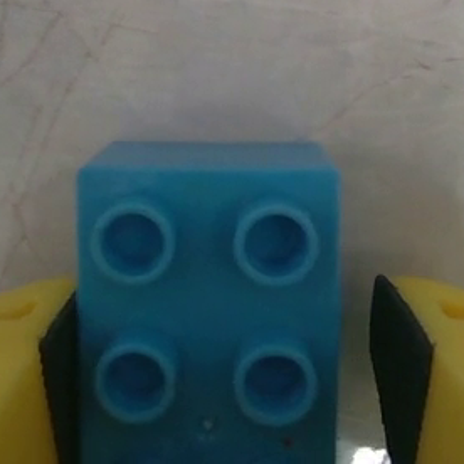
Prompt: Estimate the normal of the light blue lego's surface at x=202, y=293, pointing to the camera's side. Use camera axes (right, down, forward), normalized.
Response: (-0.05, 0.27, -0.96)

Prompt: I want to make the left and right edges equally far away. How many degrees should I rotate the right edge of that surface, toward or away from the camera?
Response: Turn it 5 deg away from the camera

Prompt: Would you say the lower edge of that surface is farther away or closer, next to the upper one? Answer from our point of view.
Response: Farther away

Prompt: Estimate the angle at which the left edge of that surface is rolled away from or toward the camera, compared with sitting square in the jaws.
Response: 3 deg away

